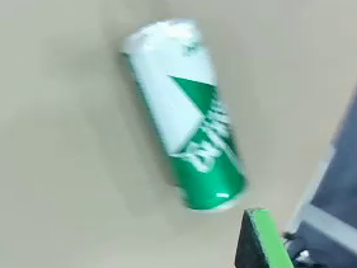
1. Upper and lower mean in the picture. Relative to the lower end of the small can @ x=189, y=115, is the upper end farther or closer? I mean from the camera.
Closer
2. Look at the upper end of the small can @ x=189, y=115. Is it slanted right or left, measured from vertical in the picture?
Left
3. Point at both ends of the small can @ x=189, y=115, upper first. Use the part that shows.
x=153, y=23 and x=224, y=209
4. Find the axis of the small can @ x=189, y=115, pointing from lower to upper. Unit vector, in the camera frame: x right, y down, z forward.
[-0.35, -0.90, -0.27]
